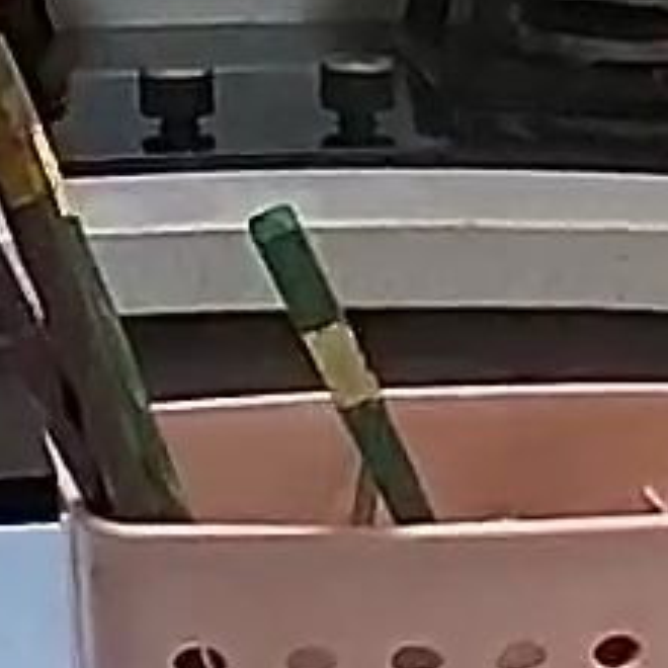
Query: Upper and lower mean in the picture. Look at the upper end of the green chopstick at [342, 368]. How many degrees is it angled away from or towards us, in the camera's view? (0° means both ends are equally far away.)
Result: 44° towards
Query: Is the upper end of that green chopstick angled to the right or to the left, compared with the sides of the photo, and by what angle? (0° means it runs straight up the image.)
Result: 25° left
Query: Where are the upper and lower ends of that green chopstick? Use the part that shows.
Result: [266, 207] and [413, 530]
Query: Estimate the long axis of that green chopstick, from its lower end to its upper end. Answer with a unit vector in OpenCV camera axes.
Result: [-0.29, -0.67, -0.68]
